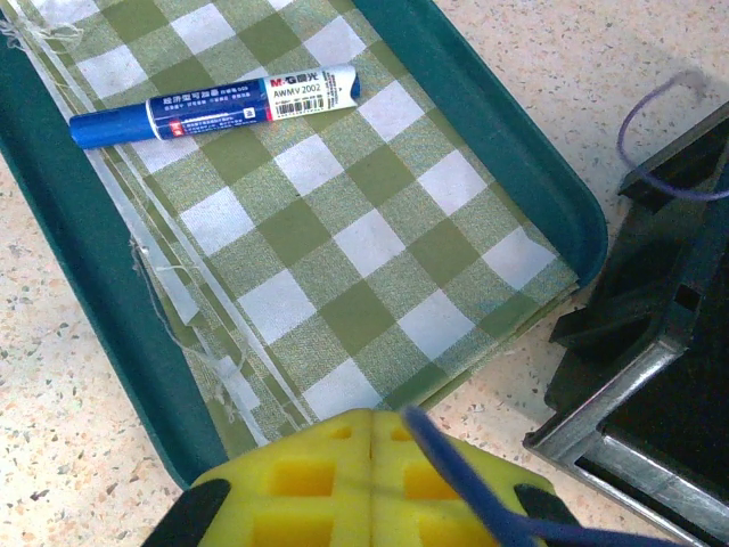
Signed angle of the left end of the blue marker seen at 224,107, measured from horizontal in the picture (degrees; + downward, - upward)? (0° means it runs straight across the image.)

11

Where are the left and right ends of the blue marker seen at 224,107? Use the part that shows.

72,135 and 359,82

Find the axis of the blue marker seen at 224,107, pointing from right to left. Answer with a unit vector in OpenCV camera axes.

(-0.96, 0.23, -0.14)

